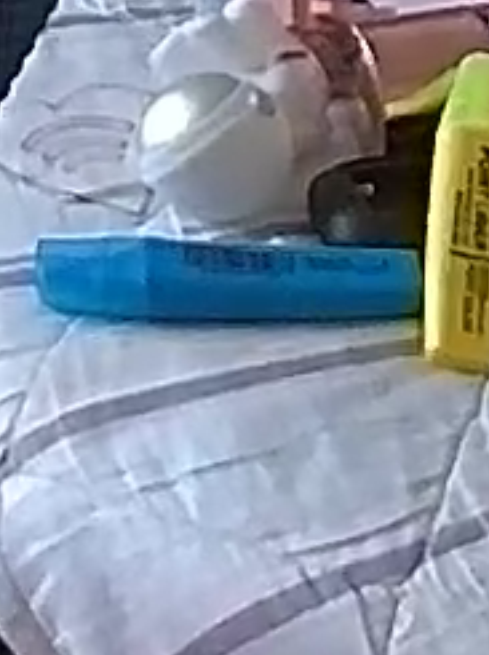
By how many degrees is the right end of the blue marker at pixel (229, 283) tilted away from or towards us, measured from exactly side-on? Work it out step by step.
Ends: right (423, 284); left (35, 272)
Axis, left to right (right, down, forward): x=1.00, y=-0.03, z=0.01
Result: 0 degrees.

